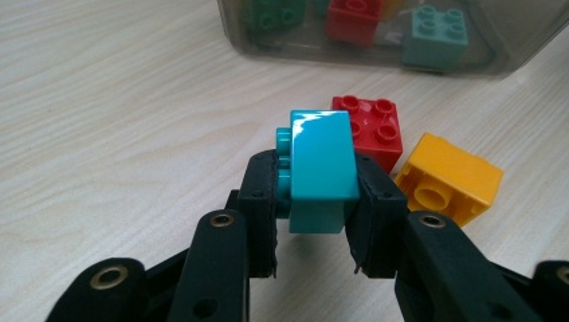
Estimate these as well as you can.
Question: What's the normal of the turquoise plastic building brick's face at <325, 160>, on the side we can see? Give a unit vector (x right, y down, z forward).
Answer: [0.01, -0.49, -0.87]

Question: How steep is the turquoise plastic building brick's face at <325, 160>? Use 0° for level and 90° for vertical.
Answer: 5°

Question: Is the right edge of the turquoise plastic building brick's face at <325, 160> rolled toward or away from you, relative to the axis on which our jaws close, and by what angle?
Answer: 0°

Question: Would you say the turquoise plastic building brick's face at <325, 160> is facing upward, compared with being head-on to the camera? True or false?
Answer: True

